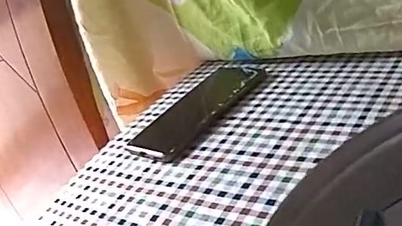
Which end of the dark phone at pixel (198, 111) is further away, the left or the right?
Right.
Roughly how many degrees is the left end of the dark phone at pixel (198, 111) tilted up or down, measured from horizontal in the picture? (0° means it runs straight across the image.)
38° down.
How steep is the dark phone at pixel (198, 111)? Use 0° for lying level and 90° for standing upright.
1°.
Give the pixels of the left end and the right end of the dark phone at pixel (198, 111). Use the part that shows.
(137, 162) and (262, 63)
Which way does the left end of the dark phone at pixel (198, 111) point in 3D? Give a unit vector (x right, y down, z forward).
(-0.70, 0.53, -0.49)
